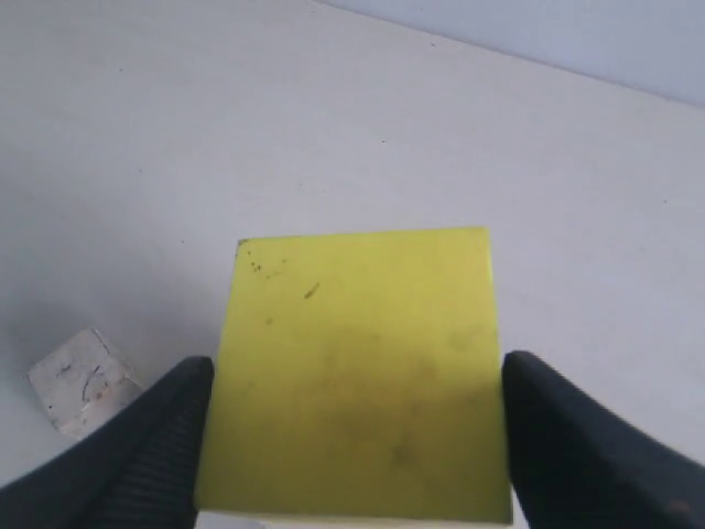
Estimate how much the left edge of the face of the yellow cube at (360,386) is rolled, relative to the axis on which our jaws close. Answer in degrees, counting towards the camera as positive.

-13

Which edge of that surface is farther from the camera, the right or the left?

The left edge.

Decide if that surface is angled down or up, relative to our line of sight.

Up.

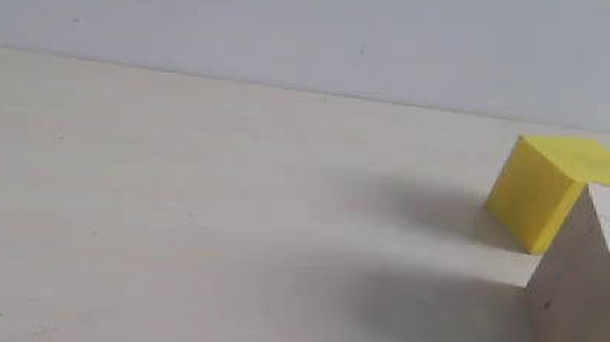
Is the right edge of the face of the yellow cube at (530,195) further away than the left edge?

No.

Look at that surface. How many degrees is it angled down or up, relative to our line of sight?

2 degrees up.

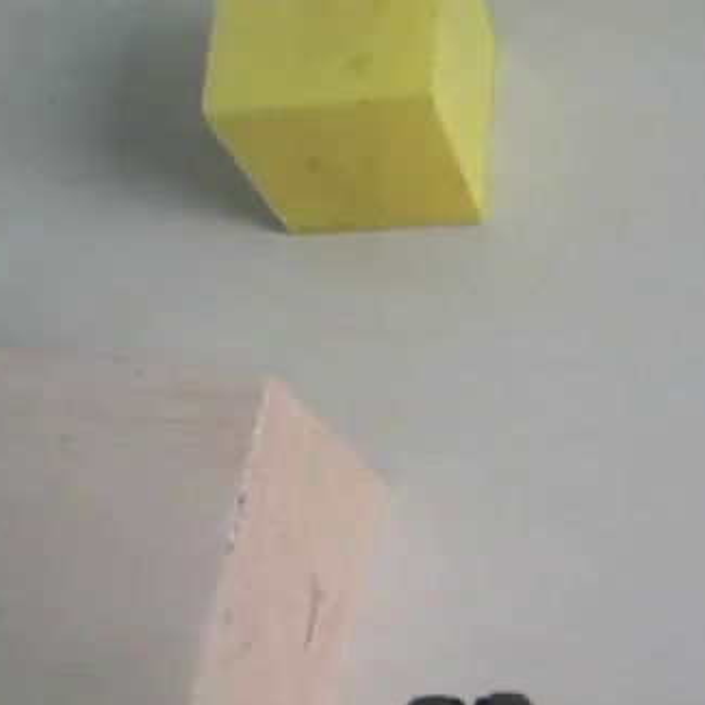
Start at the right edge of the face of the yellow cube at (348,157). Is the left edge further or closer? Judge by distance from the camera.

Further.

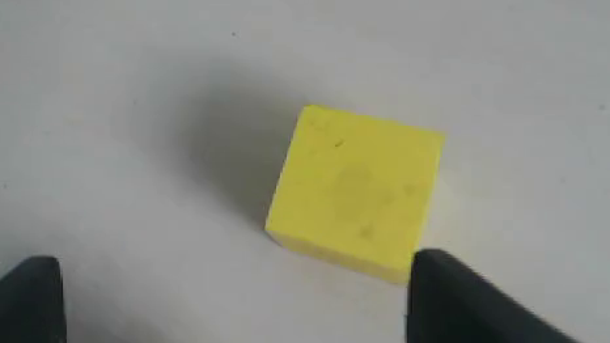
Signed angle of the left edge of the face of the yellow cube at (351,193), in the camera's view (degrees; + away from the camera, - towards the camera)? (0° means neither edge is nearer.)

4

